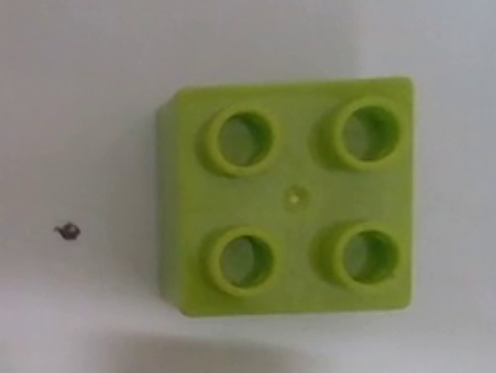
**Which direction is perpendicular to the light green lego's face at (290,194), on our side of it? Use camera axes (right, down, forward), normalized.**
[0.22, 0.01, -0.98]

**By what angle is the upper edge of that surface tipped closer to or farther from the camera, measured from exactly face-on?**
Closer by 1 deg.

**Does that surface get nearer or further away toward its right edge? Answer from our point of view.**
Further away.

